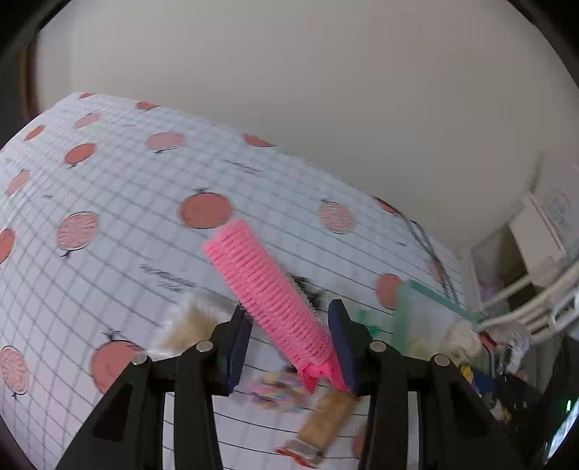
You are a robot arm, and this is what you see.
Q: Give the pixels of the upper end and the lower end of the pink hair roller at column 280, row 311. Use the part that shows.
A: column 223, row 226 and column 342, row 392
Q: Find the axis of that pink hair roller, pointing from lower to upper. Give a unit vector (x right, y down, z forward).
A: x=-0.54, y=-0.84, z=-0.03
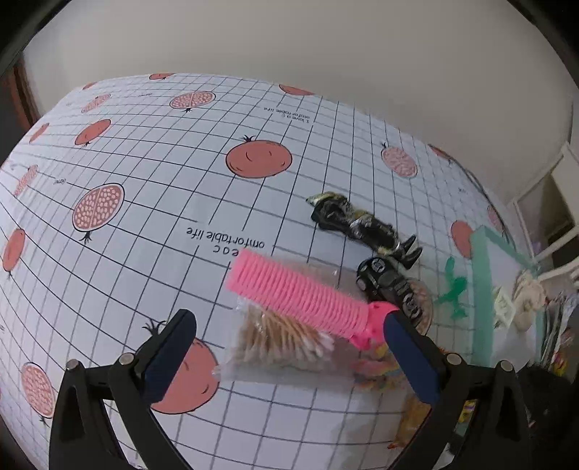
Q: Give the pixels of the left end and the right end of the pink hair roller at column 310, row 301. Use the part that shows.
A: column 233, row 264 and column 388, row 334
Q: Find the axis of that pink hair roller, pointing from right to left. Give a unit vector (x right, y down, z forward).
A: x=-0.89, y=-0.45, z=-0.09
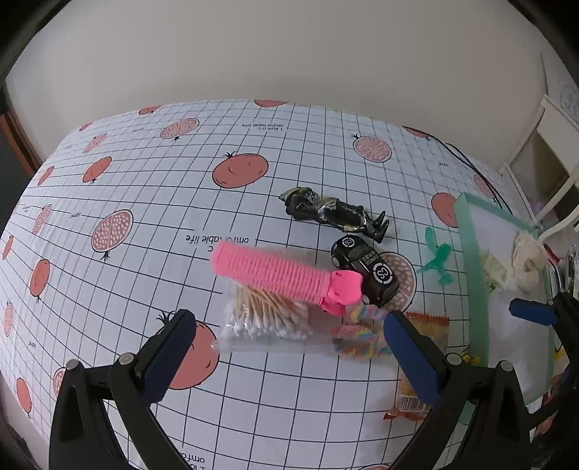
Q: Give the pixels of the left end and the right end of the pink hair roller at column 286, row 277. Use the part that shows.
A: column 212, row 253 and column 360, row 300
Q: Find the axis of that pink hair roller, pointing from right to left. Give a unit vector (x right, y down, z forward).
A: x=-0.95, y=-0.31, z=-0.02
